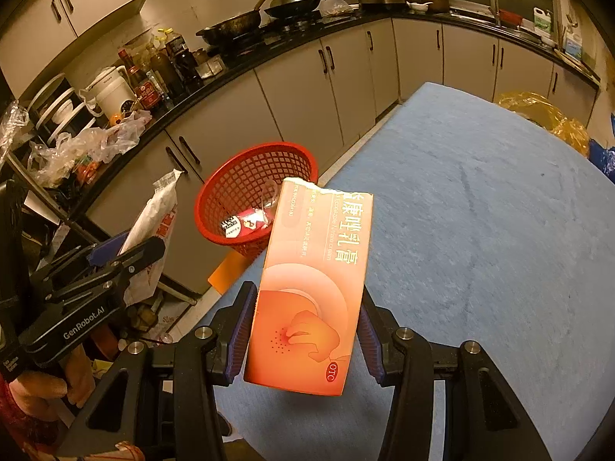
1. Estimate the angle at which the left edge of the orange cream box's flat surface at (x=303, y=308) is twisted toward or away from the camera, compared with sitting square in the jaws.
6 degrees away from the camera.
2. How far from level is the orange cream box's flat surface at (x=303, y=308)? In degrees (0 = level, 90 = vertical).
14 degrees.
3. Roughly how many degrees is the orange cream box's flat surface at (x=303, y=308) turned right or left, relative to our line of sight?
6 degrees left.
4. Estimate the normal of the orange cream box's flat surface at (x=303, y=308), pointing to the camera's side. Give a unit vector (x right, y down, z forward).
x=-0.08, y=-0.37, z=-0.92
